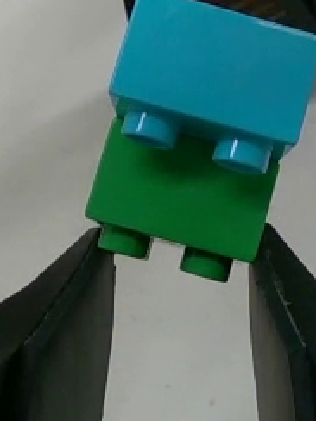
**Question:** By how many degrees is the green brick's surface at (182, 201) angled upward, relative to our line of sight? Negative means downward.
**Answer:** 0

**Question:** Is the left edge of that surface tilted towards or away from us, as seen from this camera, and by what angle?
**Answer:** 2° towards

